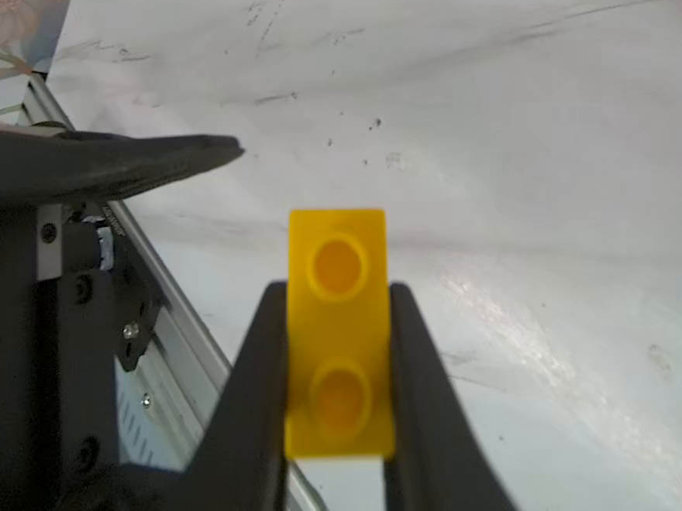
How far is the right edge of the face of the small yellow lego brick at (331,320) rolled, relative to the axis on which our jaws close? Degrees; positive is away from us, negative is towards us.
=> -4
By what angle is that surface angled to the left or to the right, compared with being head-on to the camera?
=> To the left by 5 degrees.
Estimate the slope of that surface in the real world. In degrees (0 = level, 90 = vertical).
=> 38 degrees.
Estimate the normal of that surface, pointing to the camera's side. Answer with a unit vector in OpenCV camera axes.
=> [-0.06, -0.01, -1.00]
